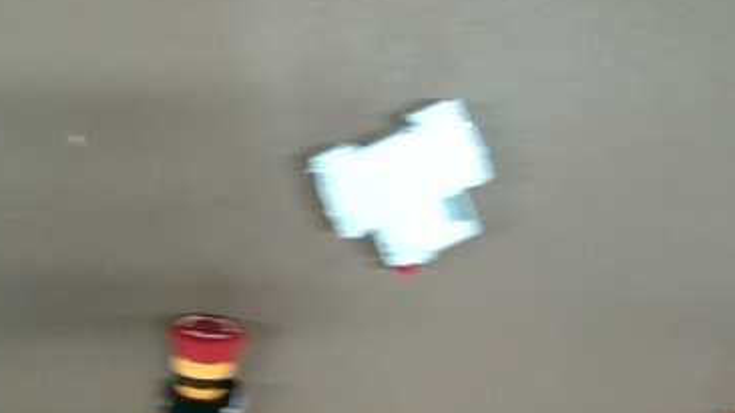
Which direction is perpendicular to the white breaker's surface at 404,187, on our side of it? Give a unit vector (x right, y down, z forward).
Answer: [0.09, 0.15, -0.98]
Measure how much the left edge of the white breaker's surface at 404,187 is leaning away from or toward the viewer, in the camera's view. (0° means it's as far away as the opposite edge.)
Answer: 8 deg toward
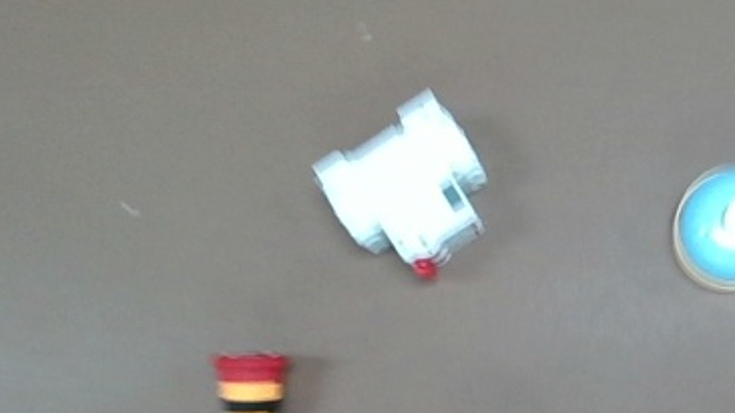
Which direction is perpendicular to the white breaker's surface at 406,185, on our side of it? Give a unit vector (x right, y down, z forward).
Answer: [-0.27, -0.20, -0.94]
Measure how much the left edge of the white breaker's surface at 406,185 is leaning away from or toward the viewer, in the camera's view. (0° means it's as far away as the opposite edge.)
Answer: 13 deg away
